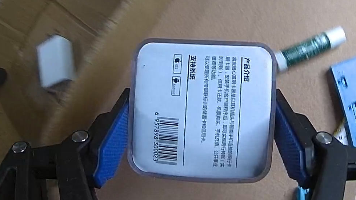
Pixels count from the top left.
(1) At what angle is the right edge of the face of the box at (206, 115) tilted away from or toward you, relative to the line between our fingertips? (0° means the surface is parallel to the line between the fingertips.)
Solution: 5° toward me
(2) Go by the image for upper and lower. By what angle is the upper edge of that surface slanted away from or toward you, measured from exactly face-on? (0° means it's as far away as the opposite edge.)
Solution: 5° toward me
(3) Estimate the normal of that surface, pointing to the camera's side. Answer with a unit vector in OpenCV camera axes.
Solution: x=-0.19, y=0.01, z=-0.98
